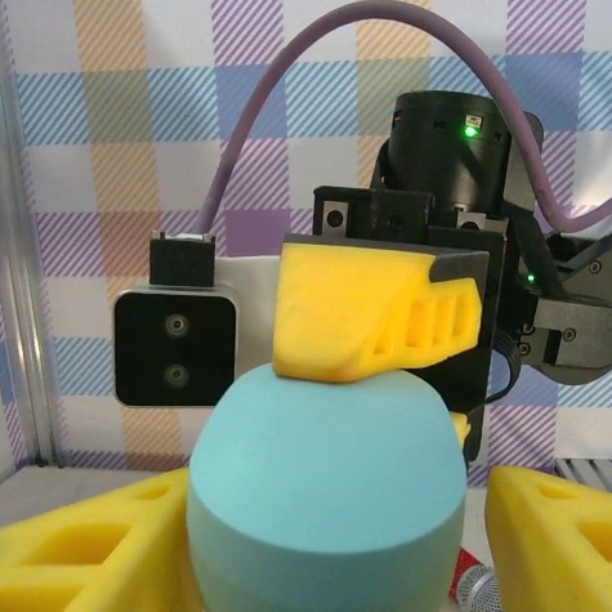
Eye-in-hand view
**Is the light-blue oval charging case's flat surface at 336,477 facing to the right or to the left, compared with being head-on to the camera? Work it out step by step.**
Normal (right, down, forward): (0.09, -0.92, -0.38)
Result: Right.

